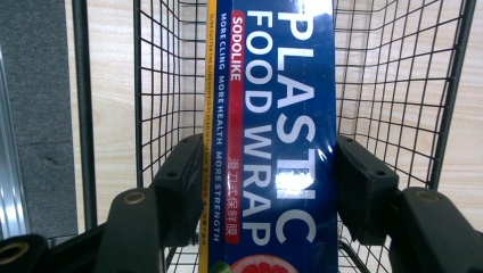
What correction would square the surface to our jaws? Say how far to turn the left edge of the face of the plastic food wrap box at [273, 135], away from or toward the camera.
Turn it 2 degrees away from the camera.

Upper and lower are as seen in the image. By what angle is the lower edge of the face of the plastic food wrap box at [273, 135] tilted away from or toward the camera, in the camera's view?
4 degrees toward the camera.

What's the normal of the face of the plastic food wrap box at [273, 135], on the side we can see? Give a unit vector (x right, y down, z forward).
(0.04, -0.07, -1.00)

